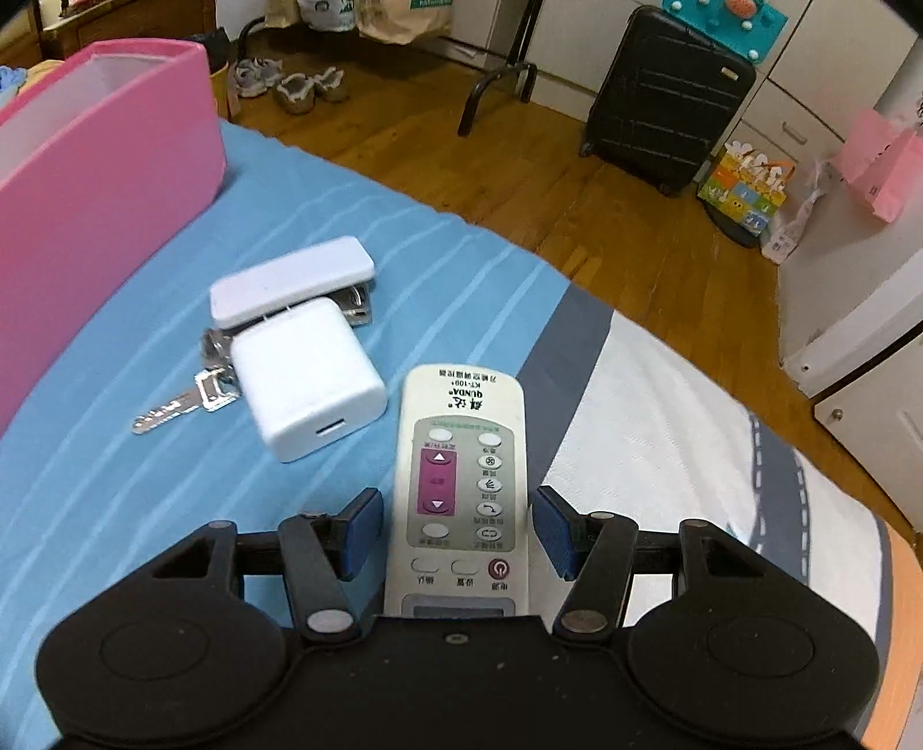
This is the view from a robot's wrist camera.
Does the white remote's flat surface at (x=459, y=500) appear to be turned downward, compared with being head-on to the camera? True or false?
False
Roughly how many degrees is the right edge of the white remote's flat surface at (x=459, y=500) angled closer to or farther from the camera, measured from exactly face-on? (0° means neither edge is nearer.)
12 degrees farther from the camera
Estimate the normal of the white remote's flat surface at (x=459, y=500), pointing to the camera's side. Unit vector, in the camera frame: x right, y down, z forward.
(0.21, -0.52, -0.83)
